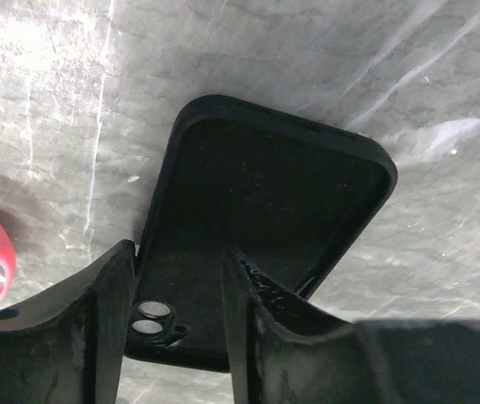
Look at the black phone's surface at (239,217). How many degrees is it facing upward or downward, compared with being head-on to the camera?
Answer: 43 degrees down
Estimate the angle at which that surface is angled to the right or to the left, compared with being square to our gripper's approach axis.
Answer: 3 degrees left
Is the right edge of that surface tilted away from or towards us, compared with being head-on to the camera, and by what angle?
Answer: 3 degrees away
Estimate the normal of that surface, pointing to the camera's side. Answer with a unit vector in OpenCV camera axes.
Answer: [0.04, 0.65, -0.76]
